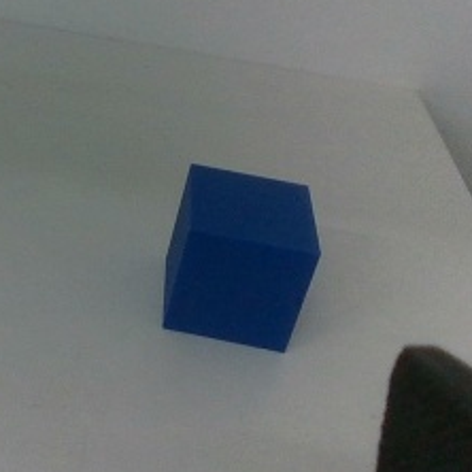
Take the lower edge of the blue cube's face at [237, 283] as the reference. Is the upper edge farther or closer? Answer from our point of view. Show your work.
Normal (right, down, forward): x=0.05, y=0.61, z=-0.79
Result: closer
